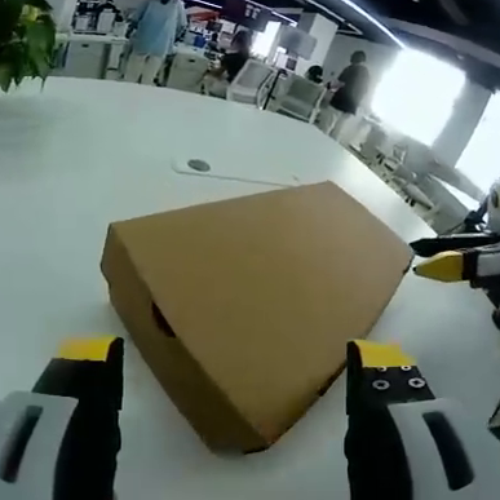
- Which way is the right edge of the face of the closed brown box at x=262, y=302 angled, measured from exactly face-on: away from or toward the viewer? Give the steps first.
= Normal (right, down, forward): [0.35, -0.69, -0.63]
Result: away from the viewer
